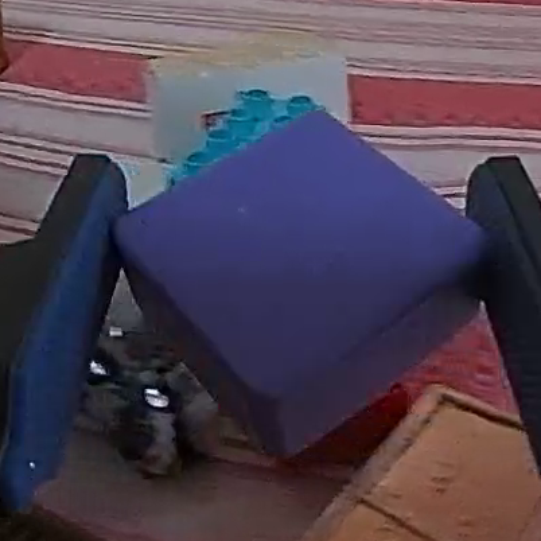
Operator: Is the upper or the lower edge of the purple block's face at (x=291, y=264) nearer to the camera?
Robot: the lower edge
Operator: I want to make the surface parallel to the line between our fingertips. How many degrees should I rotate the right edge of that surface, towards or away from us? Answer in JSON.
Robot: {"turn": "away", "degrees": 3}
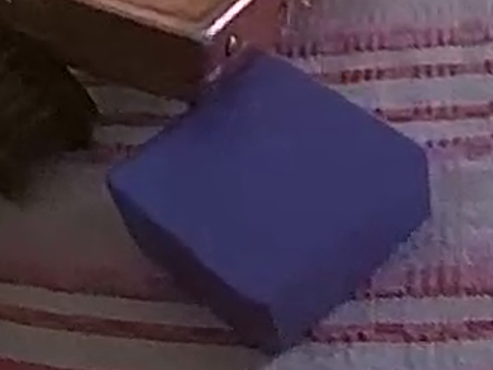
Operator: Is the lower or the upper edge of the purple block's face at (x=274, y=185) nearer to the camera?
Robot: the lower edge
